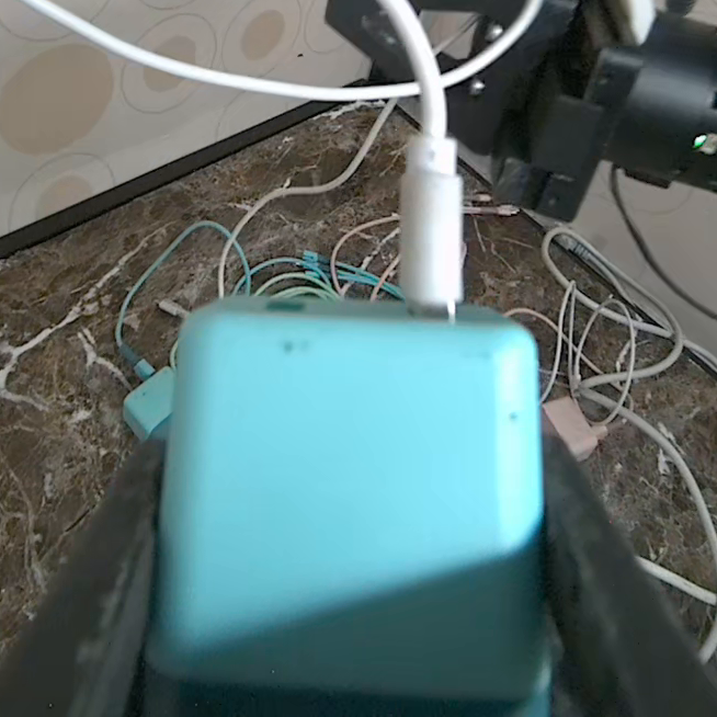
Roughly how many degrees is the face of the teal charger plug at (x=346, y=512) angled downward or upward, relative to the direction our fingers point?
41 degrees up

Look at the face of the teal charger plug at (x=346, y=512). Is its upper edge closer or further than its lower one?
closer

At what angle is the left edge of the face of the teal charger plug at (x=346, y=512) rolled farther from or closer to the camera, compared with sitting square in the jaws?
1 degree farther

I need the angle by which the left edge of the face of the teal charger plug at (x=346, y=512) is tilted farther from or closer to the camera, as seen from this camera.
1 degree farther

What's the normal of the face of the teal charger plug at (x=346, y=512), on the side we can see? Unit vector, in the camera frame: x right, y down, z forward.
x=0.00, y=0.12, z=-0.99

